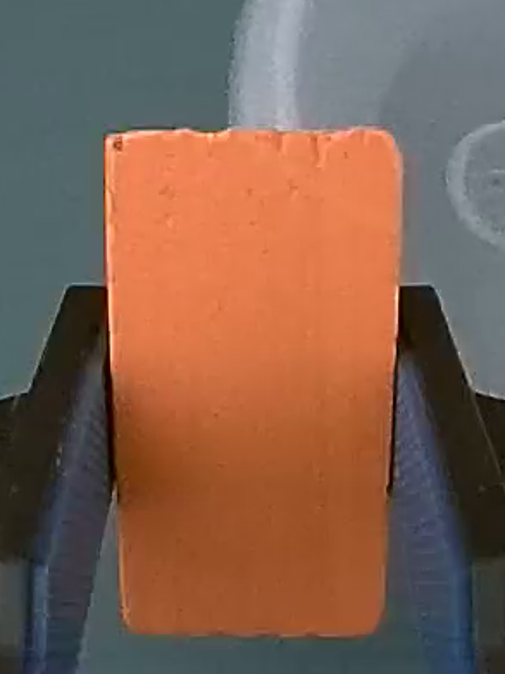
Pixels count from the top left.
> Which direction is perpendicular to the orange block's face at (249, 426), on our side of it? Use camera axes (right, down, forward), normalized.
[-0.01, 0.37, -0.93]
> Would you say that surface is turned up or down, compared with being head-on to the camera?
Down
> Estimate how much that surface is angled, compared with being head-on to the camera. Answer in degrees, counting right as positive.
-1
